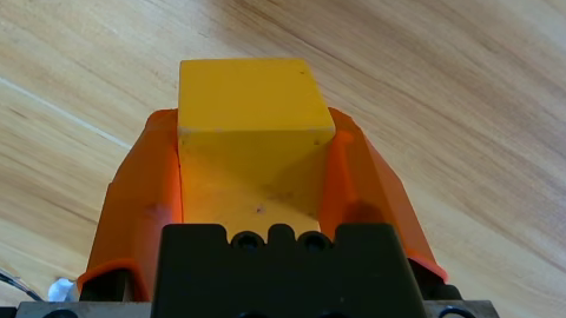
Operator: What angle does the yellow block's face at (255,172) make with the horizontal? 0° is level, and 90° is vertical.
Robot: 6 degrees
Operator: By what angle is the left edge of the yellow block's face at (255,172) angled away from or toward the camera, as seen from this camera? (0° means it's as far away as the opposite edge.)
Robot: toward by 5 degrees
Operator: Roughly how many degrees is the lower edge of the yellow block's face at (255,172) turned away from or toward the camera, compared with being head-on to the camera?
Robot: away by 43 degrees
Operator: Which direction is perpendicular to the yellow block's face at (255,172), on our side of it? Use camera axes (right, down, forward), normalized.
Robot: [0.11, 0.65, -0.75]
